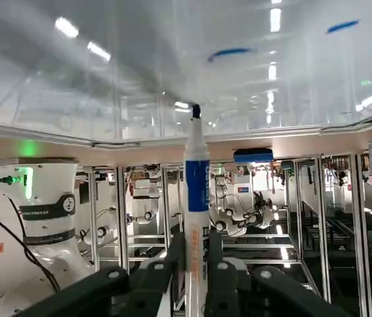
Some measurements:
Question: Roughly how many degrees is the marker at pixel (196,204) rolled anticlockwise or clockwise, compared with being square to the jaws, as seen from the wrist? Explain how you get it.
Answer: Ends: upper (197,105); lower (195,316)
Axis, lower to upper (right, down, forward): (0.01, -1.00, -0.06)
Fingers: (0.12, -0.11, 0.99)
Result: clockwise by 1°

